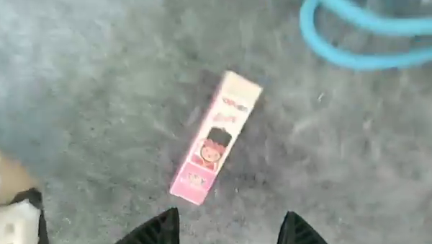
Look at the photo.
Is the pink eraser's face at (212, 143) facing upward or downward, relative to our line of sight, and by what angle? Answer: 14° down
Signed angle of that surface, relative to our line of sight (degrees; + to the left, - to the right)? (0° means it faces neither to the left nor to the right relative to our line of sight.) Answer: -2
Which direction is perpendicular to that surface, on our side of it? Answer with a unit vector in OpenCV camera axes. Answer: (0.04, 0.18, -0.98)
